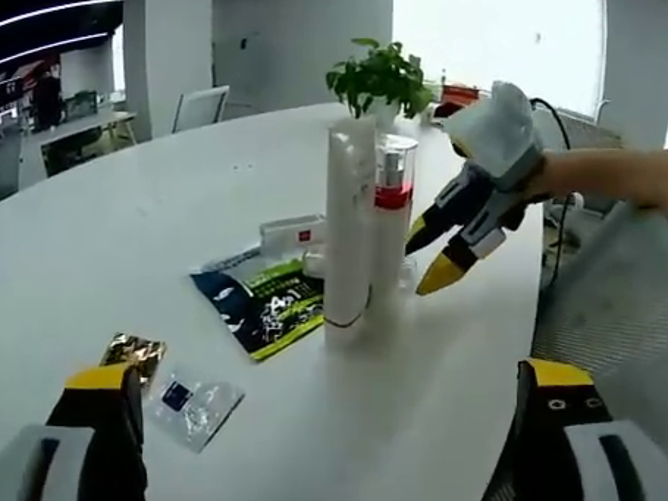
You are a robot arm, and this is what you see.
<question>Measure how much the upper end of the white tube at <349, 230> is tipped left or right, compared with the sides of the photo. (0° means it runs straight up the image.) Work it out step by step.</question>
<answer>Ends: upper <353, 117>; lower <342, 343>
Result: right by 3°</answer>
